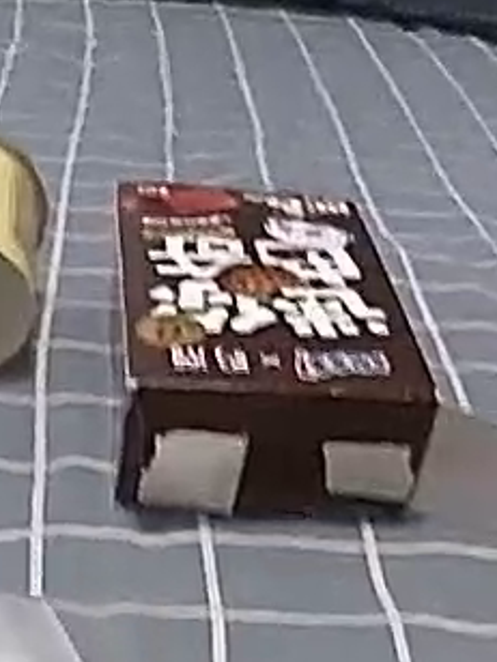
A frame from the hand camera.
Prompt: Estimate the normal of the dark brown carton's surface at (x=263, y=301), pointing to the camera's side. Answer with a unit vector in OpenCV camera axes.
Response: x=0.10, y=-0.87, z=-0.48

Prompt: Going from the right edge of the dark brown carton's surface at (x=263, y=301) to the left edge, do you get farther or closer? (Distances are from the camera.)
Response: Closer

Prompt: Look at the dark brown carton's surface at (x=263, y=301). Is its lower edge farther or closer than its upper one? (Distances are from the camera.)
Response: Closer

